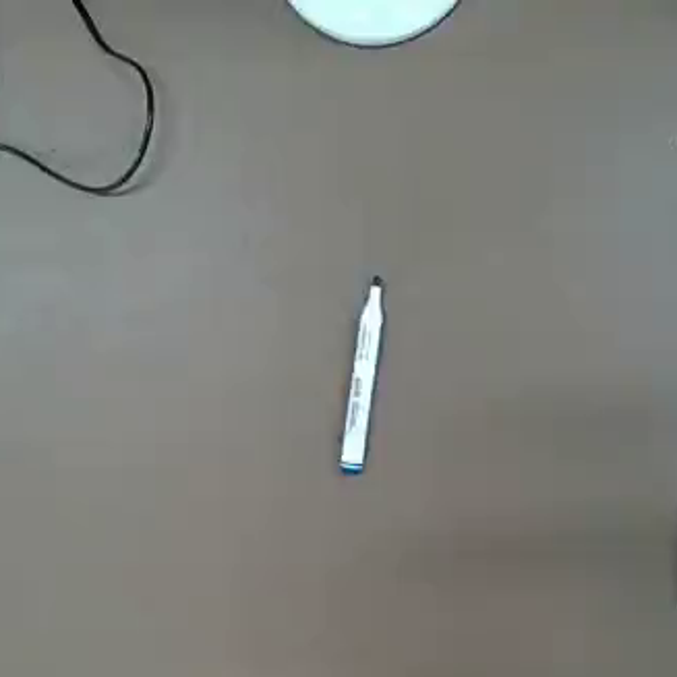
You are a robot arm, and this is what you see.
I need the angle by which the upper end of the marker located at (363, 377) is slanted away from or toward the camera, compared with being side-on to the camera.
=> away from the camera by 1 deg
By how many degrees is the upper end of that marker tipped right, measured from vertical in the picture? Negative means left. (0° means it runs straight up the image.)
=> 8
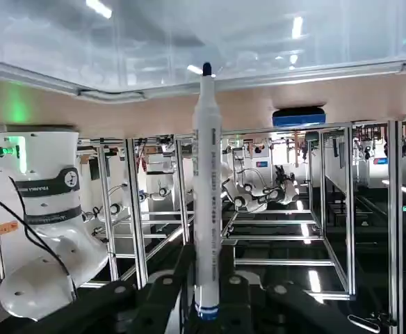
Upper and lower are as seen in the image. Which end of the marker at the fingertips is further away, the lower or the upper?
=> the lower end
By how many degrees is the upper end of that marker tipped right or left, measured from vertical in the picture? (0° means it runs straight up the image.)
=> 0 deg
